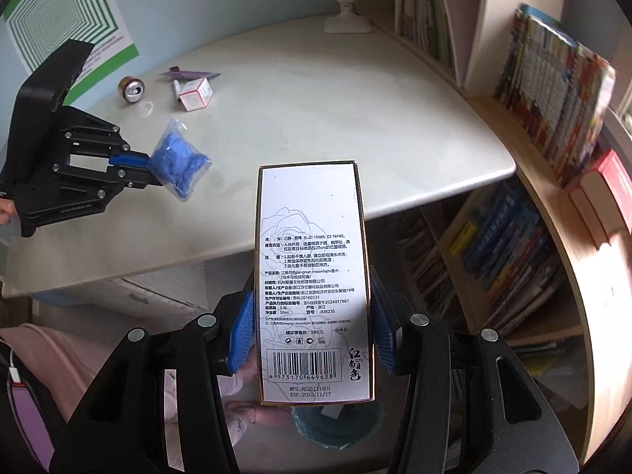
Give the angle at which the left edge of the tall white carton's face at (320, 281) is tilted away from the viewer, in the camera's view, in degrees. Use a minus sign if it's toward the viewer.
2

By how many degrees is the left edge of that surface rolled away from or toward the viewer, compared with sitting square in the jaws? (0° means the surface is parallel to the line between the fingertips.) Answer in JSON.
{"direction": "away", "degrees": 3}

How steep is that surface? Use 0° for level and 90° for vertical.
8°

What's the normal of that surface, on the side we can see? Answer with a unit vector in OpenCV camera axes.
x=-0.05, y=-0.28, z=-0.96

